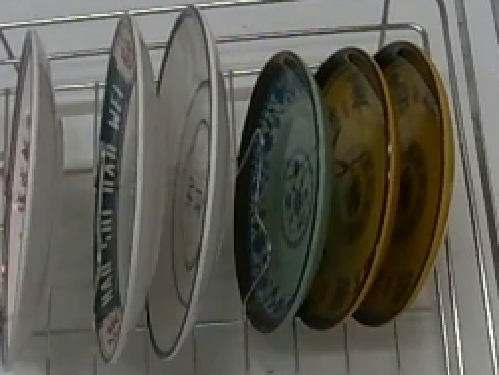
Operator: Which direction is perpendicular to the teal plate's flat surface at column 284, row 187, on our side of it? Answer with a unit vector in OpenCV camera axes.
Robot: (-0.88, -0.12, -0.46)
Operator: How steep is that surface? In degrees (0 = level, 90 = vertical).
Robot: 59°.
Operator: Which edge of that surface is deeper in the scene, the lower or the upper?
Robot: Upper.
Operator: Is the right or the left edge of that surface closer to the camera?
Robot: Right.
